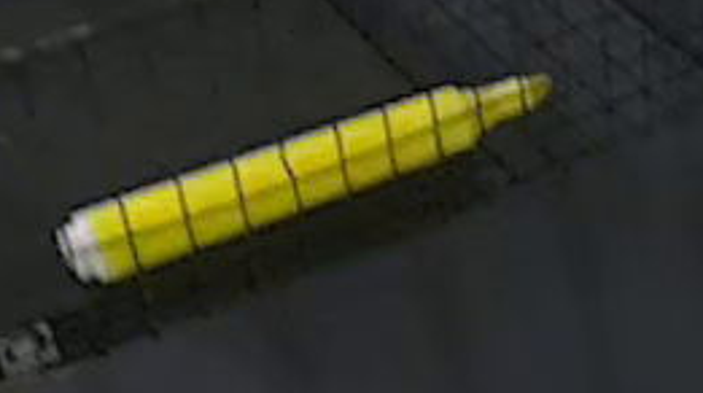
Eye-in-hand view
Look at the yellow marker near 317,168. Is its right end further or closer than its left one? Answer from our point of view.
Further
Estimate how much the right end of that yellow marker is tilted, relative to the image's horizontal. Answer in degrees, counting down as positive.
-20
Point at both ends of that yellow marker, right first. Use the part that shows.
549,84 and 63,260
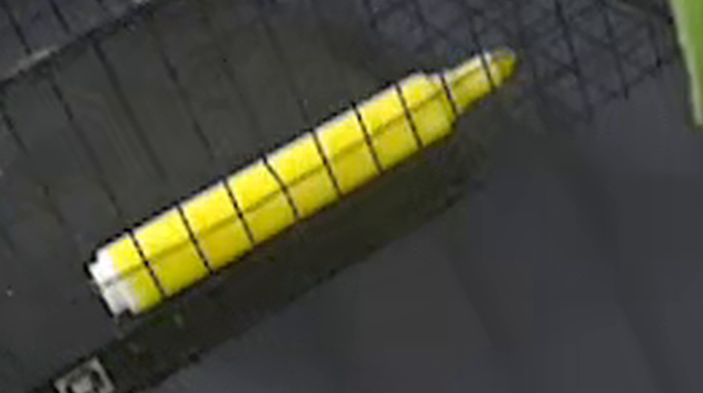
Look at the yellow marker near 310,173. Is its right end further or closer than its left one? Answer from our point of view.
Further
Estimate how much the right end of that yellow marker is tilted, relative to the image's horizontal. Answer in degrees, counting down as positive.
-30
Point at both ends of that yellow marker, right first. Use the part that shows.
514,57 and 100,293
